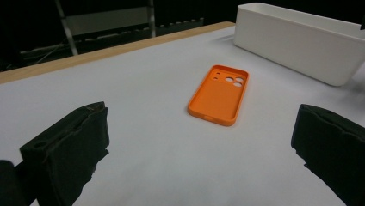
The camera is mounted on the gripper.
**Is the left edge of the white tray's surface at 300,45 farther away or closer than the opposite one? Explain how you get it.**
Normal (right, down, forward): (-0.77, 0.42, -0.49)
Result: Farther away.

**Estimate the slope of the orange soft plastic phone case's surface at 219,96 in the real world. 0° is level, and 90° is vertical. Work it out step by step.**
Normal (right, down, forward): (0.04, -0.76, -0.65)
Up: (0.04, -0.77, -0.63)
Result: 1°.

